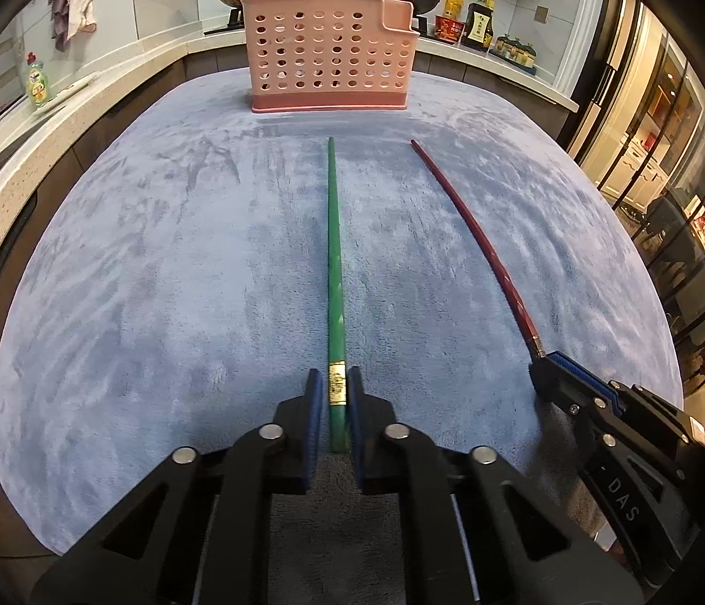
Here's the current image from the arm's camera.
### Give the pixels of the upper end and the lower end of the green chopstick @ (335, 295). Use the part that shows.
(331, 137) and (339, 452)

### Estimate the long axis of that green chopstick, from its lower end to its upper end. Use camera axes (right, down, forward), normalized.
[-0.05, -0.87, 0.50]

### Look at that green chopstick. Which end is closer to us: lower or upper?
lower

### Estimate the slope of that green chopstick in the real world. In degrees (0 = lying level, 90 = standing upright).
0°

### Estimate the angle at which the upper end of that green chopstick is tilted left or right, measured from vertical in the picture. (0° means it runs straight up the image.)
1° left

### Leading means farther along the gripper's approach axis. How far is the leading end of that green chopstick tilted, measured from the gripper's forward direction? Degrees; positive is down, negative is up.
-45

